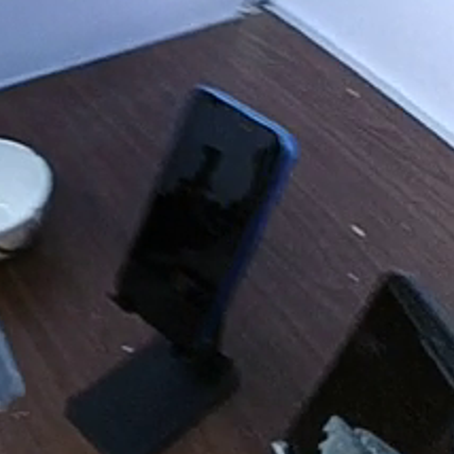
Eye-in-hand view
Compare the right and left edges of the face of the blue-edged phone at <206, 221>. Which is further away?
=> The left edge
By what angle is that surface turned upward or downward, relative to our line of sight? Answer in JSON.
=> {"direction": "down", "degrees": 11}
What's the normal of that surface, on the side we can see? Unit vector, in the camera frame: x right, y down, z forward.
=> [-0.56, 0.16, -0.81]
